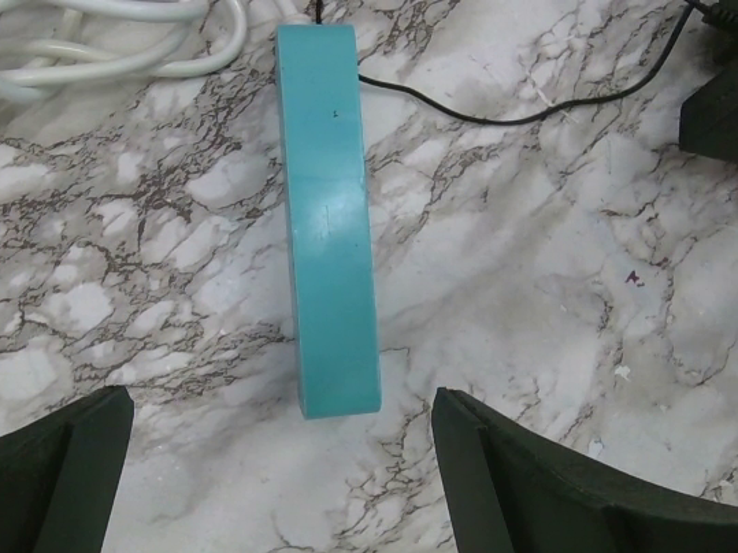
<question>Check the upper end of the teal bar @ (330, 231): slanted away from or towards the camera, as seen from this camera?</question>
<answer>Away from the camera.</answer>
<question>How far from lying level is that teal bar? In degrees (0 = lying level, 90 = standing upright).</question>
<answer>0°.</answer>
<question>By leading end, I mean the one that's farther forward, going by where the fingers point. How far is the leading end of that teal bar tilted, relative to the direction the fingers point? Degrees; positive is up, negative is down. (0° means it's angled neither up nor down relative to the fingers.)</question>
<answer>40</answer>
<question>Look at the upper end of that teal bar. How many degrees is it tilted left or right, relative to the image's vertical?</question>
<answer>Left by 4°.</answer>
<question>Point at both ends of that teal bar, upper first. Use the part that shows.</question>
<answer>(315, 21) and (343, 417)</answer>
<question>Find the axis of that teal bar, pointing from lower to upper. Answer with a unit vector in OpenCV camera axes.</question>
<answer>(-0.08, -0.99, 0.09)</answer>
